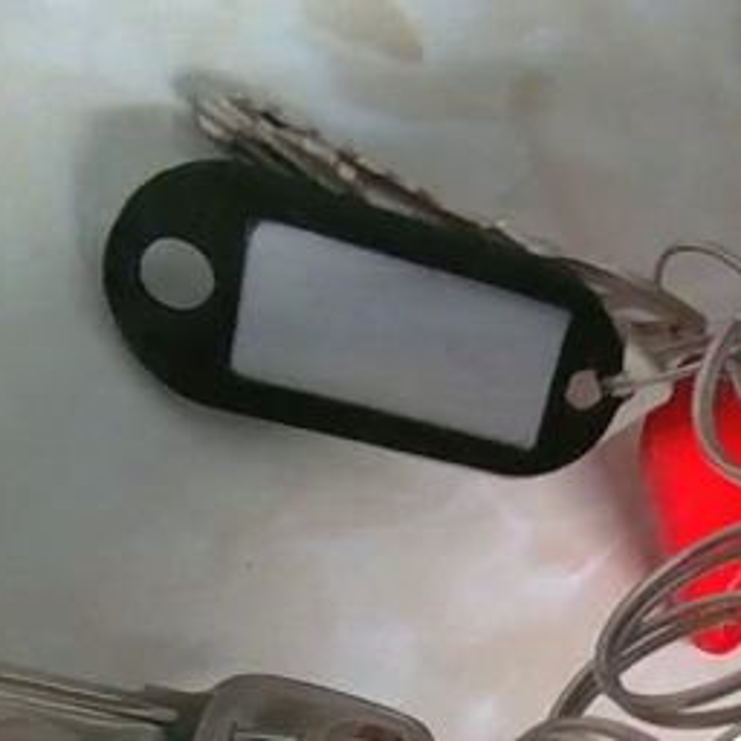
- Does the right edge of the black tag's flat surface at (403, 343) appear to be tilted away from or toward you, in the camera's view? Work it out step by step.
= Normal (right, down, forward): [0.17, 0.26, -0.95]
Result: away
